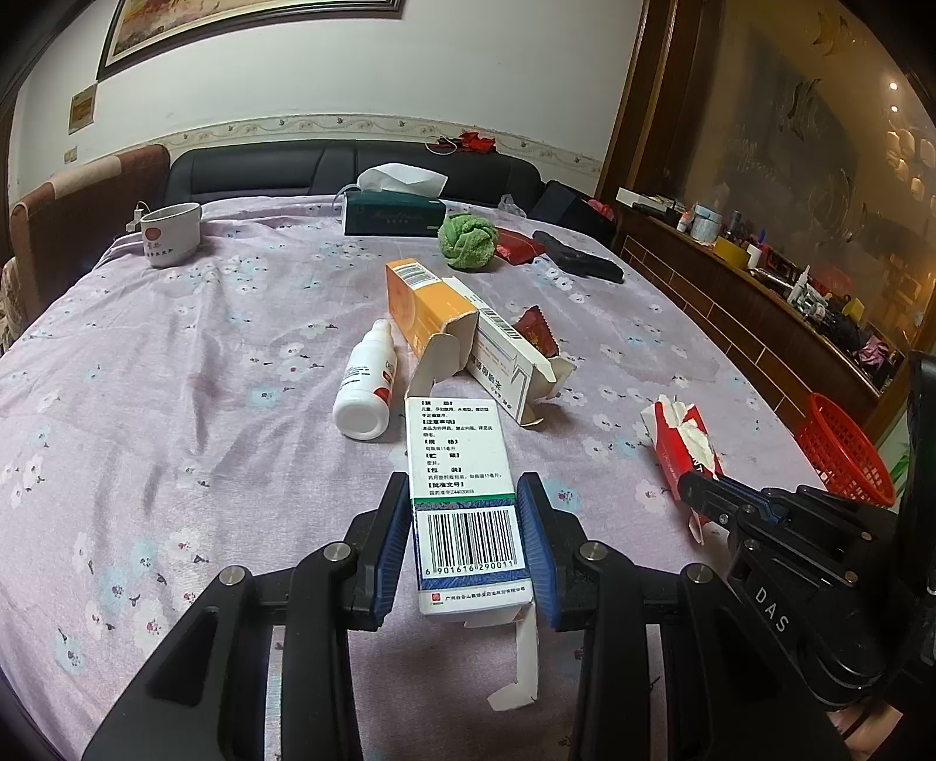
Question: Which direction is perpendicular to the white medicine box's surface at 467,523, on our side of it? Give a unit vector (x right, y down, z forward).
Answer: (0.17, -0.64, -0.74)

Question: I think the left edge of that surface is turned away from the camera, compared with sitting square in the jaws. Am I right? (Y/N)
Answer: N

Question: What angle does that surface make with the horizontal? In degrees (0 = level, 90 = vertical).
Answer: 11°.

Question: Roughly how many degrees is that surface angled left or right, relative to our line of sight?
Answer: Right by 10°.

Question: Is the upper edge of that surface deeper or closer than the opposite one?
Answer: Deeper.

